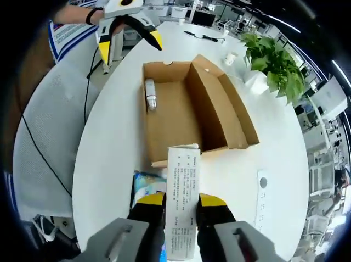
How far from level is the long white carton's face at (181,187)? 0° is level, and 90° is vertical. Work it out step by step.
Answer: Normal (right, down, forward): x=0.03, y=-0.40, z=-0.92
Up: x=0.13, y=-0.41, z=-0.90
Result: 6°.
